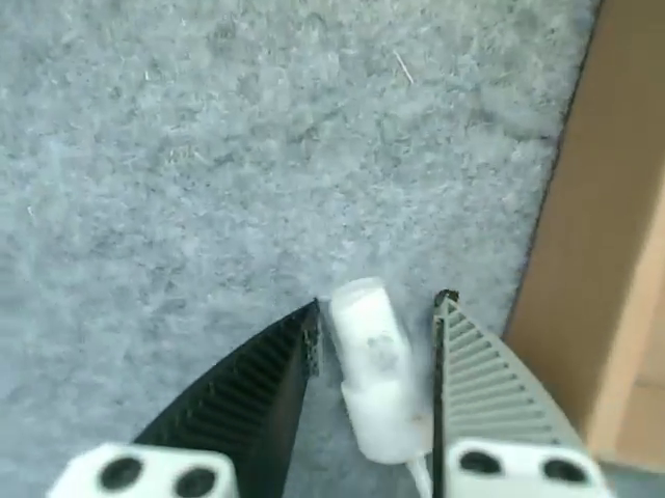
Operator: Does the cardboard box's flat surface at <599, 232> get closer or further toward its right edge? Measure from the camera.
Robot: Closer.
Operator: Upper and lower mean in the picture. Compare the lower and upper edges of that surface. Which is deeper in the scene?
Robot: Upper.
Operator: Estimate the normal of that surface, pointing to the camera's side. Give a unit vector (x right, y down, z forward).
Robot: x=-0.98, y=-0.19, z=-0.03
